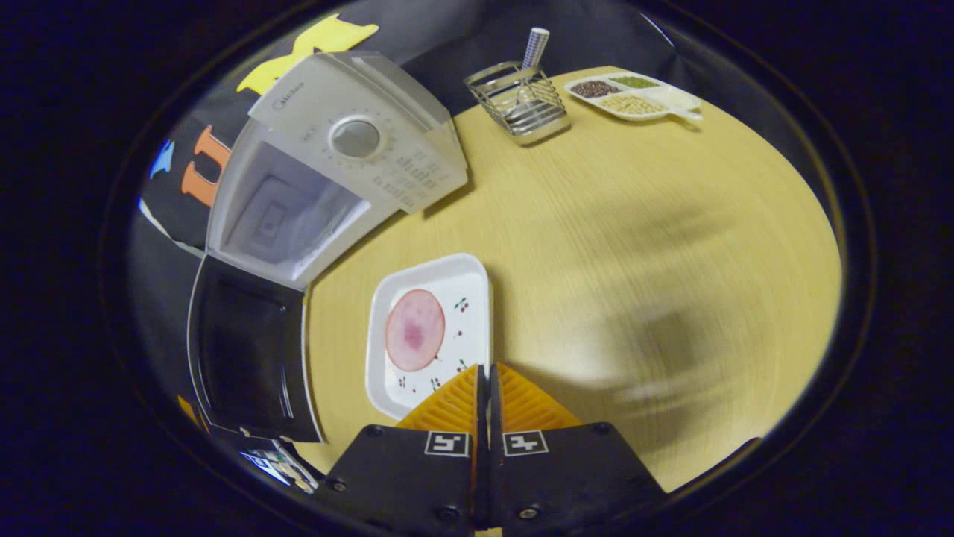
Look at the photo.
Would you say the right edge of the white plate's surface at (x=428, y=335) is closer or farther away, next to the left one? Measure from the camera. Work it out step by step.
Normal (right, down, forward): (-0.50, -0.33, -0.80)
Result: closer
